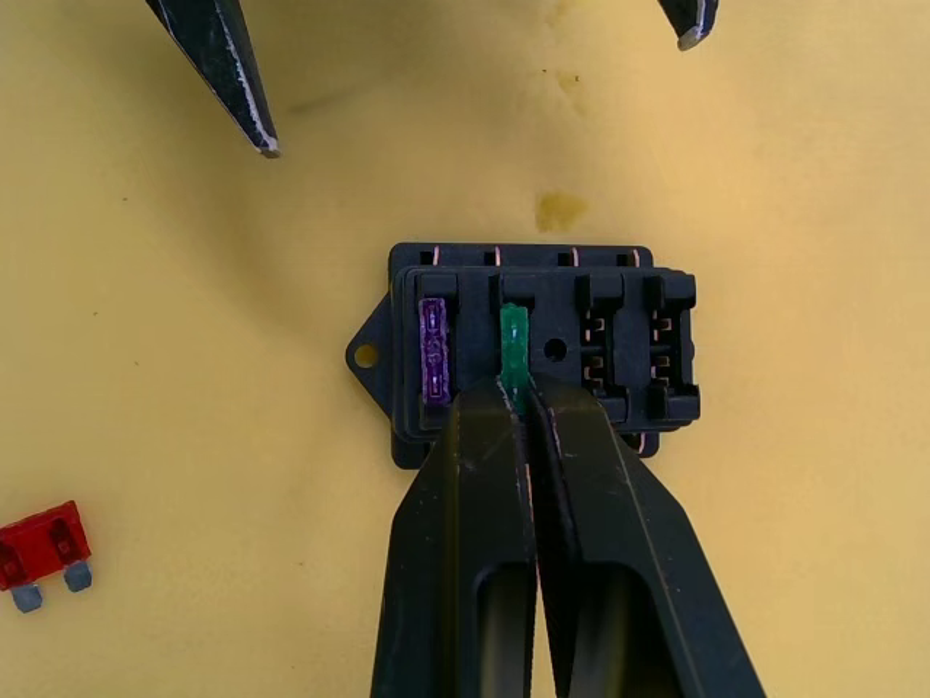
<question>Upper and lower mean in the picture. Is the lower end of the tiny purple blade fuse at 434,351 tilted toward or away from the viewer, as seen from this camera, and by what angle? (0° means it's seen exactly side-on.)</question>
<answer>toward by 1°</answer>
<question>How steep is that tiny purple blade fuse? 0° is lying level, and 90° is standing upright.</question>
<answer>3°</answer>
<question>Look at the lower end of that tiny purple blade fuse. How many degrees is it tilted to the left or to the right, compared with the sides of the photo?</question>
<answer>right by 2°</answer>
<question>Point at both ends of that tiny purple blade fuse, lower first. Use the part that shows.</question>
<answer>436,405 and 432,298</answer>
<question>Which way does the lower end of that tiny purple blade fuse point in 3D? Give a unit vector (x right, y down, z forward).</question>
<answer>x=0.04, y=1.00, z=-0.02</answer>
